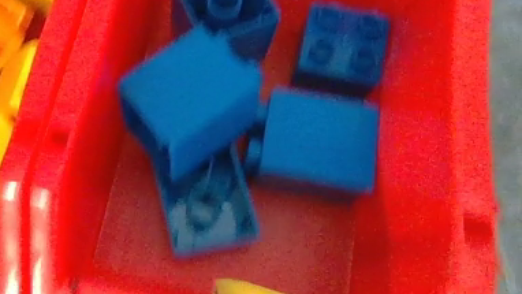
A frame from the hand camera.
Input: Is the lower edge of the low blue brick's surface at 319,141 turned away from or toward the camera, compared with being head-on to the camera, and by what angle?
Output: Toward by 18°
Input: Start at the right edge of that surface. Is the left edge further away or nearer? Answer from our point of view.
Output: Nearer
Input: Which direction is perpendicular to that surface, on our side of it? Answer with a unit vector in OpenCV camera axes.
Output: x=0.15, y=-0.28, z=-0.95
